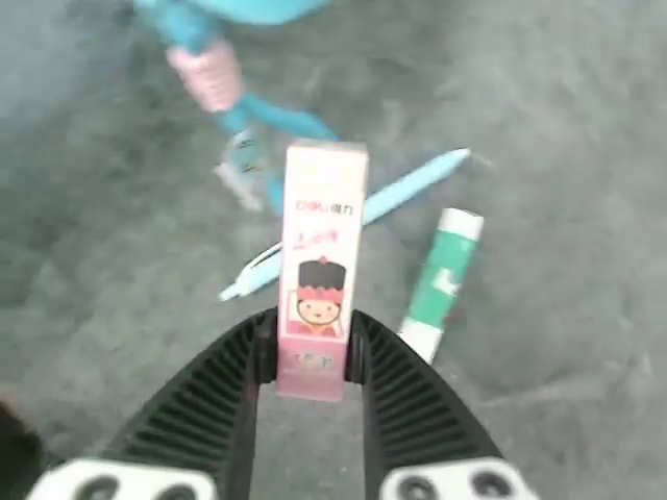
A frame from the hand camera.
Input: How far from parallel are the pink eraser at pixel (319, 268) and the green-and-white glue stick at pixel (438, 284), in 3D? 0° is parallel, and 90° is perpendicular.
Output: 28°
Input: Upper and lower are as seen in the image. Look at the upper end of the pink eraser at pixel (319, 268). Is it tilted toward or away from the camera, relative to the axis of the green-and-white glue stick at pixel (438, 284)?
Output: toward
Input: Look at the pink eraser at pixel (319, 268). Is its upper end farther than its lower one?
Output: no
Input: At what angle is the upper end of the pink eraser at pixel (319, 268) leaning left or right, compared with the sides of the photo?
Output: 5° right
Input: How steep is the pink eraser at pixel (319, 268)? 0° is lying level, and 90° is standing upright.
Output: 21°
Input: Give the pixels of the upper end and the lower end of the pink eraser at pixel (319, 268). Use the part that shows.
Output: (330, 141) and (307, 399)
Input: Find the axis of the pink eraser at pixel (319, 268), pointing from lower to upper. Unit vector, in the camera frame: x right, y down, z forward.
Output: x=0.09, y=-0.91, z=-0.39
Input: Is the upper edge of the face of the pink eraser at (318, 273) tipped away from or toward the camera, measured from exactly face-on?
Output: toward
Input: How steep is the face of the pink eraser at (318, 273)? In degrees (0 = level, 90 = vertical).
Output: 22°
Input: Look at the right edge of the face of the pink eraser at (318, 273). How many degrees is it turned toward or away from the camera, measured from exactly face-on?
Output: 5° toward
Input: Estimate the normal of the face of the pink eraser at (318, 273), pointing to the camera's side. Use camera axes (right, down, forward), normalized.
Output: x=-0.04, y=0.39, z=-0.92
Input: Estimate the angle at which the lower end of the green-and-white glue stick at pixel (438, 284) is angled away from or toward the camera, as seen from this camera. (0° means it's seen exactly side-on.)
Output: 1° toward
